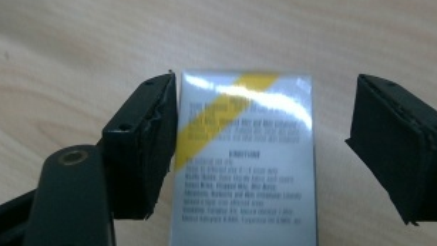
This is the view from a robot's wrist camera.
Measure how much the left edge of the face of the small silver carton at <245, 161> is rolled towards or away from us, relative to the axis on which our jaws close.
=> away by 3 deg
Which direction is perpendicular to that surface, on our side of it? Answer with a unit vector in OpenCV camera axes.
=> [-0.10, -0.10, -0.99]
